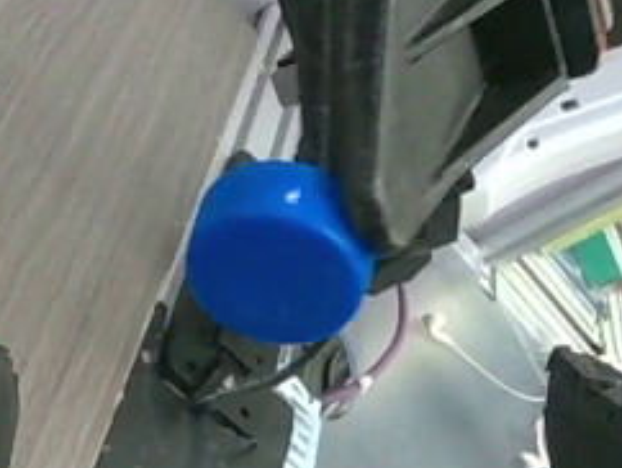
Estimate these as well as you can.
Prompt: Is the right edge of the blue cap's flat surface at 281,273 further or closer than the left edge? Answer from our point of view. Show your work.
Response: Normal (right, down, forward): (-0.15, 0.62, -0.77)
Result: closer

